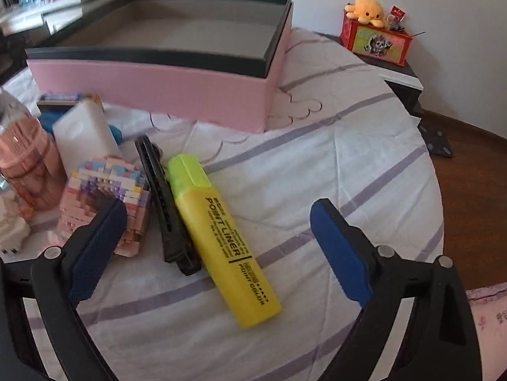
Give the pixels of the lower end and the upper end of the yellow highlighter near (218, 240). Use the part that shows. (261, 322) and (177, 155)
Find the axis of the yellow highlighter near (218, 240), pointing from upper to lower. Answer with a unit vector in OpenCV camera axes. (0.49, 0.79, -0.37)
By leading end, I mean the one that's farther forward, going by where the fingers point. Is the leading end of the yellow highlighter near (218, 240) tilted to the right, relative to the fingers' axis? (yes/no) No.
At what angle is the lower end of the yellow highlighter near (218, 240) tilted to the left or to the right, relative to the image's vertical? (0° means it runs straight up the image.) 27 degrees right.
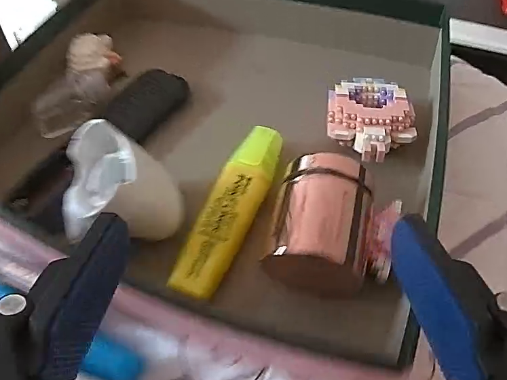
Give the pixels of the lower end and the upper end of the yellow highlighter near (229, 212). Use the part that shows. (188, 297) and (269, 127)
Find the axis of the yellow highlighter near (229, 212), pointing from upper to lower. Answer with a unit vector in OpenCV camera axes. (-0.37, 0.82, -0.43)
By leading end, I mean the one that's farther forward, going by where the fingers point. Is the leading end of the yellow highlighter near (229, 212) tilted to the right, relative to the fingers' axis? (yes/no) Yes.
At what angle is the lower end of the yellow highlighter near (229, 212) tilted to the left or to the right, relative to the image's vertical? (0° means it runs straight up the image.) 26 degrees left.
